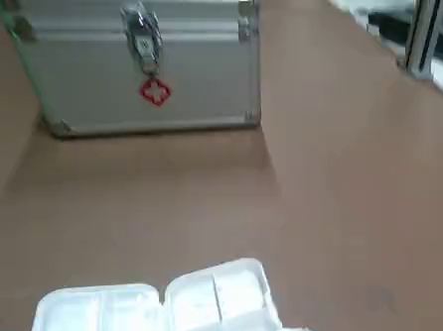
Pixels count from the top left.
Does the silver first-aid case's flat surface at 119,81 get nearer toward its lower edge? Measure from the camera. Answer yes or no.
no
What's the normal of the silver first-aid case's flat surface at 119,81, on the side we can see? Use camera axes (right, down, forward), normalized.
(0.09, 0.54, -0.84)
